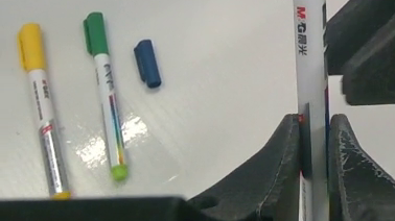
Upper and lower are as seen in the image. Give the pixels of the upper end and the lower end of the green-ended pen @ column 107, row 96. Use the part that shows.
column 92, row 12 and column 122, row 180
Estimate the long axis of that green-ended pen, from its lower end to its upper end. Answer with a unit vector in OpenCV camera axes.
x=-0.25, y=-0.87, z=0.43
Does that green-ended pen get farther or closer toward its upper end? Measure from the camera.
Farther
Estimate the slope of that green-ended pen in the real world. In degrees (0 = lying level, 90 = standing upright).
0 degrees
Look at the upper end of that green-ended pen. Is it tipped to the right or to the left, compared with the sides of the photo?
Left
